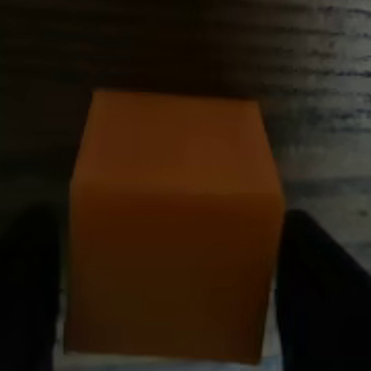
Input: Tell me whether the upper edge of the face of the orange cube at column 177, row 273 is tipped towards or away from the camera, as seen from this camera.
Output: Towards.
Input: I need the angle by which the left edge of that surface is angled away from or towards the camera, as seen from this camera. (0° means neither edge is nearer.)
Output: 2° towards.
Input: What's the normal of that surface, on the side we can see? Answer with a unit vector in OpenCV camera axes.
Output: [0.03, 0.46, -0.88]
